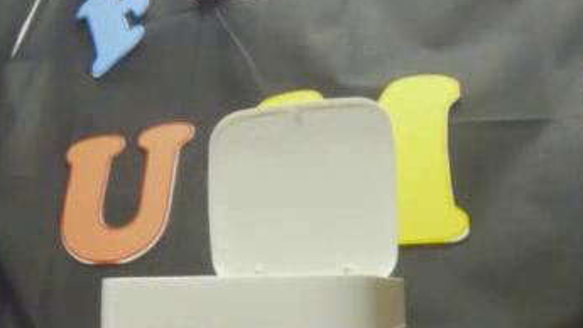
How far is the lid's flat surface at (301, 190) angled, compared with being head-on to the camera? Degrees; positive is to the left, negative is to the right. 19
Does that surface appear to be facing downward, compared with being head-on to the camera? No
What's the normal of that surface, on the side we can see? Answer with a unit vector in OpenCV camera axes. [-0.34, -0.23, -0.91]
